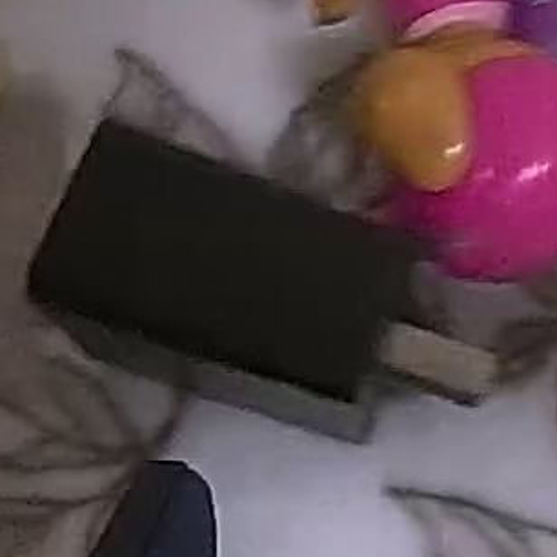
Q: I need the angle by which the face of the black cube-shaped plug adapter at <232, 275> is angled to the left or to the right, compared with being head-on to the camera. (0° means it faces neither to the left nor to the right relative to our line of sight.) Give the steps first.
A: Normal (right, down, forward): [-0.06, -0.28, -0.96]
Result: to the left by 6 deg
